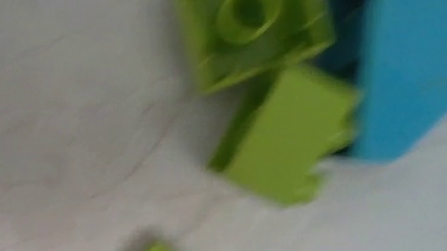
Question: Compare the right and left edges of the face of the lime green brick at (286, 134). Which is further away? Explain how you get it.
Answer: Normal (right, down, forward): x=0.18, y=0.01, z=-0.98
Result: right

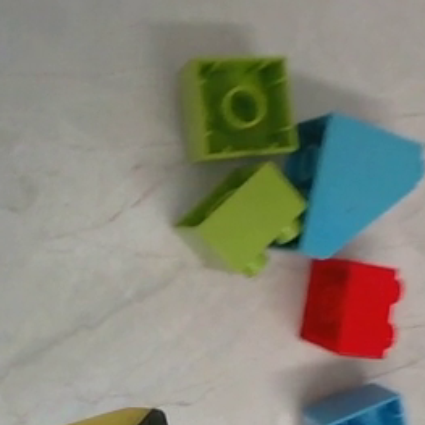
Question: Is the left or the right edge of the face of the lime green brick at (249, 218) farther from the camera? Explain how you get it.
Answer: Normal (right, down, forward): x=0.23, y=-0.01, z=-0.97
Result: right

